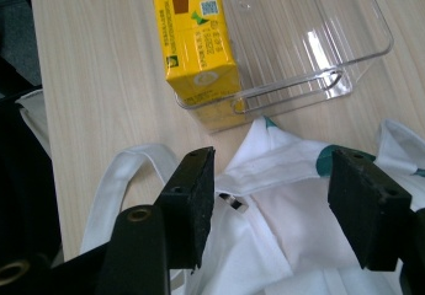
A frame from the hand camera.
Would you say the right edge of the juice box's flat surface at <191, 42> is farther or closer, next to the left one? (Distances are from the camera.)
closer
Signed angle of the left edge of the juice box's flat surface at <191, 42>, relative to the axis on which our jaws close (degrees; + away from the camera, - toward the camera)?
4
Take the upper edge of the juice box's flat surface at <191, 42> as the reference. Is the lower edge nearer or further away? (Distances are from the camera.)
nearer
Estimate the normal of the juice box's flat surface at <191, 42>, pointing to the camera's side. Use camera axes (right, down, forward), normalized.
x=-0.19, y=-0.17, z=-0.97
